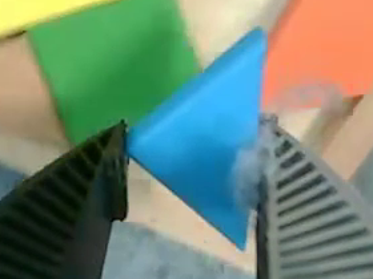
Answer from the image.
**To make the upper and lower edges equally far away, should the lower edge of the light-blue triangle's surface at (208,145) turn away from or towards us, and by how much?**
turn it 30 degrees towards us

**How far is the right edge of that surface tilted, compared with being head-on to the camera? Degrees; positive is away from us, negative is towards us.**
6

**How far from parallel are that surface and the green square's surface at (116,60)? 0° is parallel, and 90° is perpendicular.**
6 degrees

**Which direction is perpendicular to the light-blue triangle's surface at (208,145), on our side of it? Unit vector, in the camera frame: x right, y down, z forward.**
(0.06, 0.50, -0.87)

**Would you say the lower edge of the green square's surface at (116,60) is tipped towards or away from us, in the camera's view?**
away

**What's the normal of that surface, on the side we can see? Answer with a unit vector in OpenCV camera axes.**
(-0.04, 0.49, -0.87)

